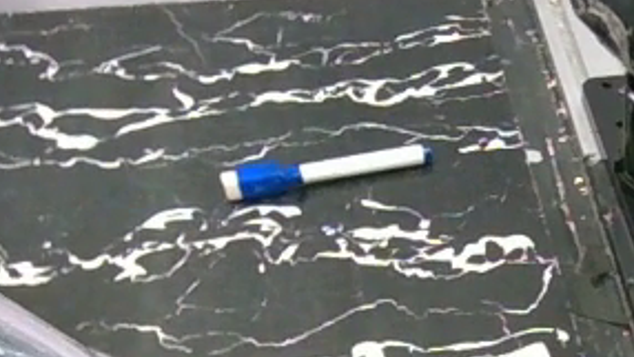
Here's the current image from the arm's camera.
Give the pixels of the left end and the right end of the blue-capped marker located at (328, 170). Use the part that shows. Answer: (222, 187) and (429, 153)
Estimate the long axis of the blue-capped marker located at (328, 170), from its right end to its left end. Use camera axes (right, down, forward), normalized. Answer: x=-0.97, y=0.21, z=-0.08
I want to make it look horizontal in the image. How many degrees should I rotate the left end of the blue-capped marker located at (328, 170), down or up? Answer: turn it 9° up
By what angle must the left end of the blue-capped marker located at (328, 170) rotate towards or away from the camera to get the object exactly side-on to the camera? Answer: turn it 6° away from the camera
